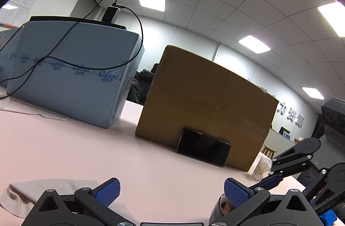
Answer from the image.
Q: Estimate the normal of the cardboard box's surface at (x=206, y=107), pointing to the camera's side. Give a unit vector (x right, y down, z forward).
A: (0.07, 0.13, -0.99)
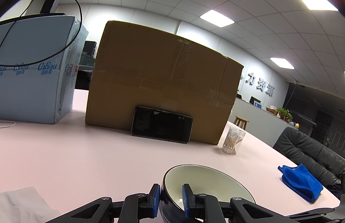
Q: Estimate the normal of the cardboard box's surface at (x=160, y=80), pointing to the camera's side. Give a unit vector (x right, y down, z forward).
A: (0.27, 0.22, -0.94)
